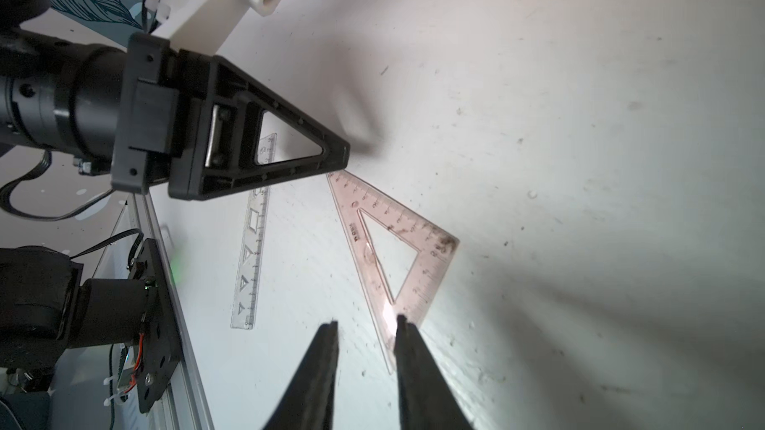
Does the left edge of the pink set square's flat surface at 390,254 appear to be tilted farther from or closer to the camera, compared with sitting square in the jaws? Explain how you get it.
Normal (right, down, forward): [-0.55, -0.16, -0.82]
Line between the fingertips: [1.00, 0.00, 0.07]
Result: Farther from the camera.

